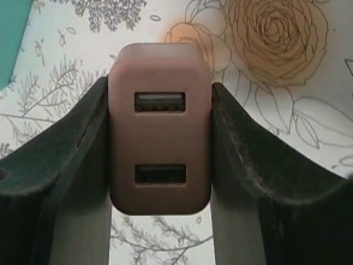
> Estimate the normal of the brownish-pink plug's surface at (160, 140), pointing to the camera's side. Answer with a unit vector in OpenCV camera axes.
[0.01, 0.28, -0.96]
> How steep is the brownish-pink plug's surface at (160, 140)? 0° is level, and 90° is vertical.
47°.
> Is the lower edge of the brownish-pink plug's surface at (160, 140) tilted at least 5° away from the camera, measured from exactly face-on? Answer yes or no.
Yes.
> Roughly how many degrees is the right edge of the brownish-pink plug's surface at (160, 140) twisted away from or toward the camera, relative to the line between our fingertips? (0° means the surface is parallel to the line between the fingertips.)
0°.
